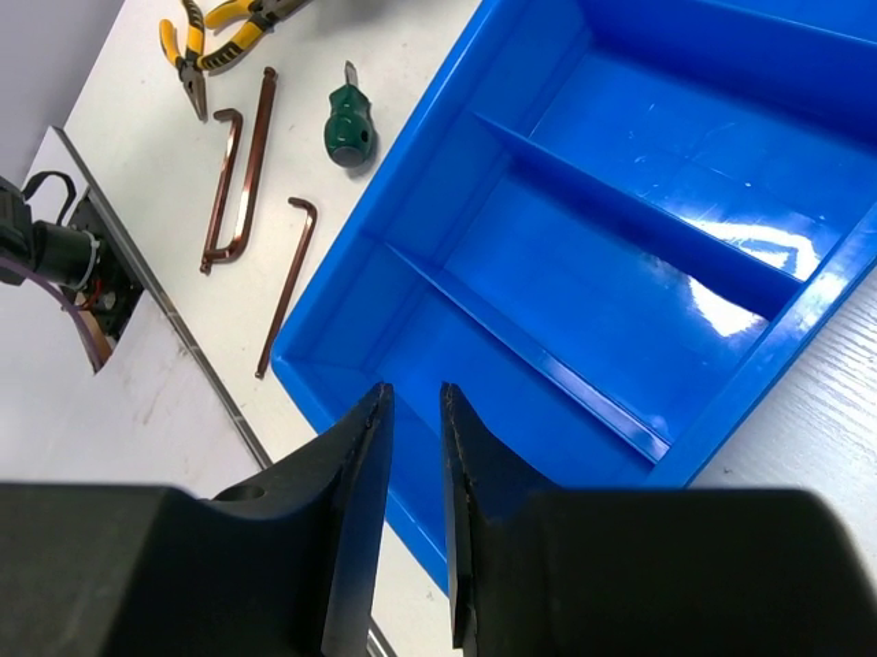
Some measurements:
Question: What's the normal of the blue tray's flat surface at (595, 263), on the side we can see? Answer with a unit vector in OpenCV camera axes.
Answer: (-0.54, -0.16, -0.82)

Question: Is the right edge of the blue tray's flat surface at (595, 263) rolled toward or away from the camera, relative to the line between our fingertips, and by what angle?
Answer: Toward the camera by 33°.

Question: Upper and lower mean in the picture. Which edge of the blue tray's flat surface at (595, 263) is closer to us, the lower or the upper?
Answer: The lower edge.

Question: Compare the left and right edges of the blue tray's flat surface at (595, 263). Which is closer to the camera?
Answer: The right edge.

